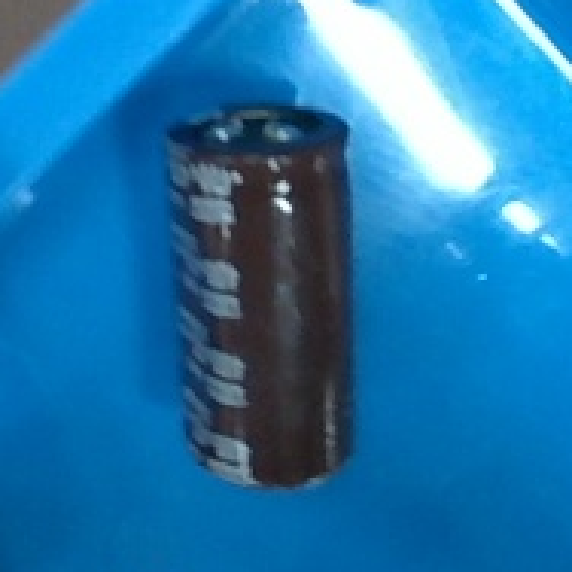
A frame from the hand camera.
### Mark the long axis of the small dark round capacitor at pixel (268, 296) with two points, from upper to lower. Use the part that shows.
(261, 109) and (275, 486)

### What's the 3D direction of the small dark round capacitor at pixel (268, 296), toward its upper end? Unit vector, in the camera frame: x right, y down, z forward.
x=-0.02, y=-0.89, z=-0.45

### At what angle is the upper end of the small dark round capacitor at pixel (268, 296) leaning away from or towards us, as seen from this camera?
28 degrees towards.

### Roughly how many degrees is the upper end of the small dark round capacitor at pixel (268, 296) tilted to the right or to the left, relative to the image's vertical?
2 degrees left.

